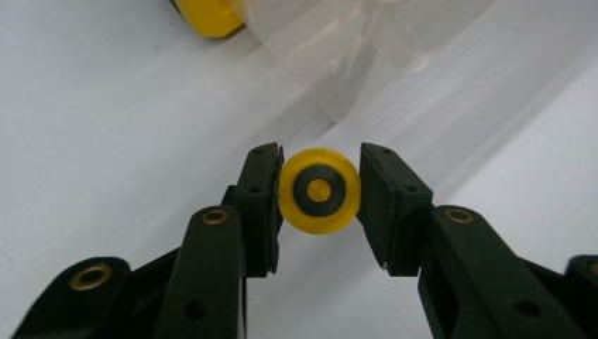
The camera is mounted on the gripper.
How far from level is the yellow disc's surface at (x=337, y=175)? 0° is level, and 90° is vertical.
15 degrees

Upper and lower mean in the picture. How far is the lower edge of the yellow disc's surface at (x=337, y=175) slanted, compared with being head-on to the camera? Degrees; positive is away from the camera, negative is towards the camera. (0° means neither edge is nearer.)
1

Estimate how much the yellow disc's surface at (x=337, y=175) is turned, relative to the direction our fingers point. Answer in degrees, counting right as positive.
-6

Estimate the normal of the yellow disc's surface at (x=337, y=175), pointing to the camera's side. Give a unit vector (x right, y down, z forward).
(-0.09, 0.01, -1.00)

